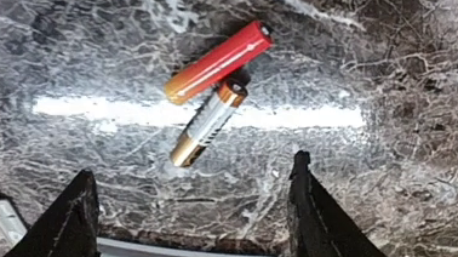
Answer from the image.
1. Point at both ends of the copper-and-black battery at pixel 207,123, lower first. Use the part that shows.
174,164 and 238,82
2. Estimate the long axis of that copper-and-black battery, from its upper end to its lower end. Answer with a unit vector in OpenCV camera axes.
(-0.54, 0.68, 0.49)
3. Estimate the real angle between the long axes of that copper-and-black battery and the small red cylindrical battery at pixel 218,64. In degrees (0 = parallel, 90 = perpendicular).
20°.
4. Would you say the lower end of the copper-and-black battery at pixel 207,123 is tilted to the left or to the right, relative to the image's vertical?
To the left.
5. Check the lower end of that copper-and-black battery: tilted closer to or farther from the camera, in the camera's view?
Farther from the camera.
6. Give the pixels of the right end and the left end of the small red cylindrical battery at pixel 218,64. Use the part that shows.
268,30 and 167,96
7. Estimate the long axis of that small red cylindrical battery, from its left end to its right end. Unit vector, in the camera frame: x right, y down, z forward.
(0.79, -0.45, -0.42)
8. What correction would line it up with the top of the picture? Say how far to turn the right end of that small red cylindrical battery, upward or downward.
Turn it downward by 33°.
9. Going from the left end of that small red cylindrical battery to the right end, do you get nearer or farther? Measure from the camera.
Nearer.
